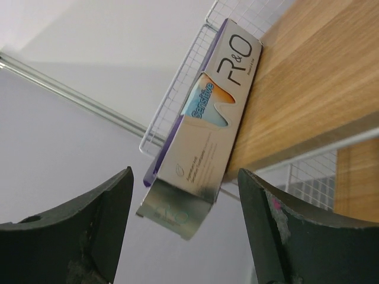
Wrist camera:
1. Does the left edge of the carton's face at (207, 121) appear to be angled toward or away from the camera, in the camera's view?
Toward the camera.
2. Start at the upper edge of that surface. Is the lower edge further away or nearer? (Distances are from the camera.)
Nearer.
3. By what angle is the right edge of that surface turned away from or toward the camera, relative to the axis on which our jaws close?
Away from the camera by 19 degrees.
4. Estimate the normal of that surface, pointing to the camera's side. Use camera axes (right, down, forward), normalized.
(0.33, -0.33, -0.88)
